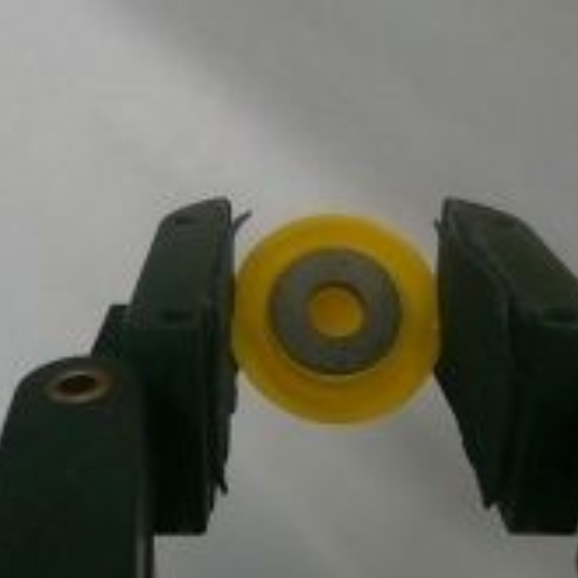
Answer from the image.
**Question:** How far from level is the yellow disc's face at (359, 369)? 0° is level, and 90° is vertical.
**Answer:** 34 degrees

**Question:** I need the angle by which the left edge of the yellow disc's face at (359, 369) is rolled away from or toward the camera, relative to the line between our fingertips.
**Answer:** away by 2 degrees

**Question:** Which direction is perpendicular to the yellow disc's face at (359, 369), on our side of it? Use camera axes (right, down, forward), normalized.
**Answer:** [-0.01, 0.01, -1.00]

